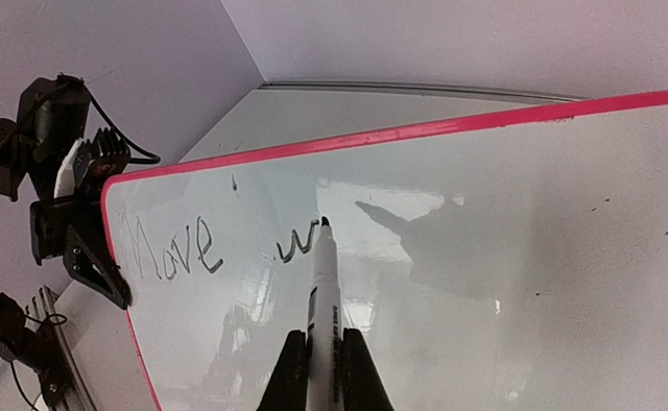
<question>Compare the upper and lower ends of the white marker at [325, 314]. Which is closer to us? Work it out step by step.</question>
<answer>Ends: lower [324, 410]; upper [327, 217]
Axis, upper to lower (right, down, forward): [0.01, 0.48, -0.88]
Result: Lower.</answer>
